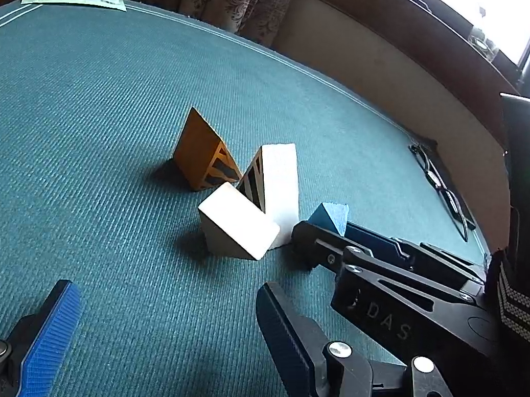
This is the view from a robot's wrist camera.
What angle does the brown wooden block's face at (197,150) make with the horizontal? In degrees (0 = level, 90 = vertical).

90°

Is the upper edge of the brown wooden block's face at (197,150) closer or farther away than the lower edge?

closer

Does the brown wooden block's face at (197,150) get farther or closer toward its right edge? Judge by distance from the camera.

closer

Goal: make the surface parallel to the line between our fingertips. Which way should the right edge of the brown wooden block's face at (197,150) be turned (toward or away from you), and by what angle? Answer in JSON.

{"turn": "away", "degrees": 58}

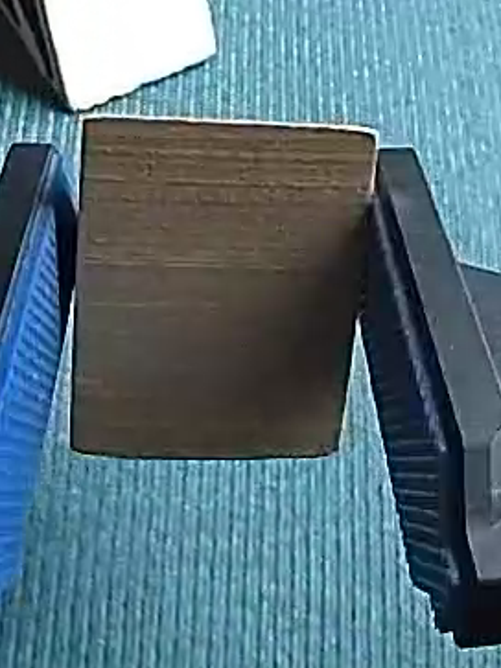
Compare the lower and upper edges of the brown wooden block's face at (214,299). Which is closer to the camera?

upper

